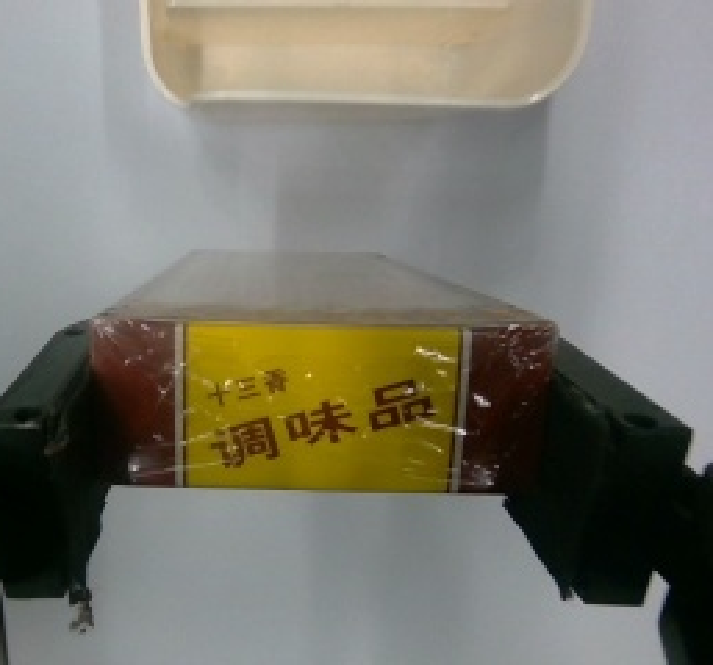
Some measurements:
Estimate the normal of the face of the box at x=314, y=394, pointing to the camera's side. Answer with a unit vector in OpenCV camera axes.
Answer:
x=0.15, y=0.24, z=-0.96
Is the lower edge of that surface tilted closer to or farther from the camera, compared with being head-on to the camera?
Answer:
Farther from the camera
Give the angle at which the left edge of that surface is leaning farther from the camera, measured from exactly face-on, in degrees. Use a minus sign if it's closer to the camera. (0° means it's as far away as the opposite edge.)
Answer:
-5
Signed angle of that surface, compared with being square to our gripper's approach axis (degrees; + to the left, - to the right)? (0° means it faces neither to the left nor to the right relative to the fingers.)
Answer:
2
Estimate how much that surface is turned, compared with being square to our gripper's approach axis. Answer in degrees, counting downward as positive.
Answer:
-4
